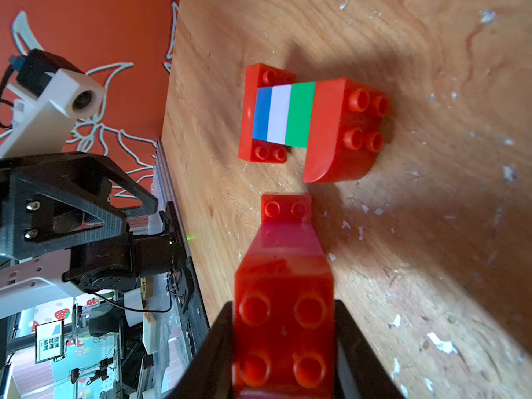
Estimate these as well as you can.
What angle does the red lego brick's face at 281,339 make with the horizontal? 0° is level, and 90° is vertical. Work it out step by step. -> Normal (right, down, forward): x=-0.10, y=-0.03, z=-0.99
Up: x=-0.84, y=0.05, z=-0.53
Result: 52°
